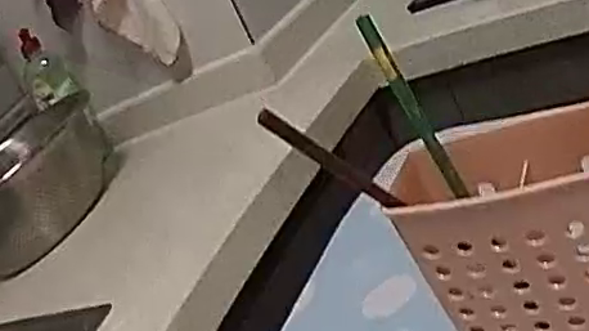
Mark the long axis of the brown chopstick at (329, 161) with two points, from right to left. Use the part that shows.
(401, 208) and (258, 113)
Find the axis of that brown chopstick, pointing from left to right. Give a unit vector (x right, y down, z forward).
[0.81, 0.50, 0.32]
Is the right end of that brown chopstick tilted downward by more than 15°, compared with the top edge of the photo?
yes
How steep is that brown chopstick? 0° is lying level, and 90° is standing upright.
64°
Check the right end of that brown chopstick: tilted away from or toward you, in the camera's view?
away from me
